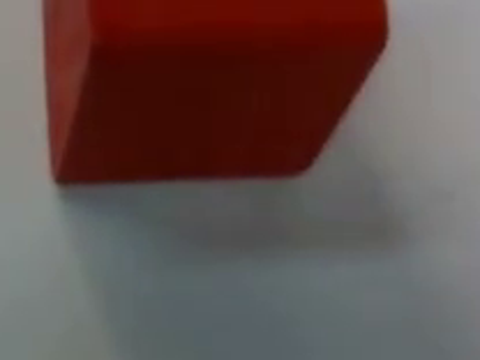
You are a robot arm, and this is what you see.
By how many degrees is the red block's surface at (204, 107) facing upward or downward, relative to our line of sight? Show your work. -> Normal (right, down, forward): (0.09, 0.87, -0.48)
Result: Down by 58 deg.
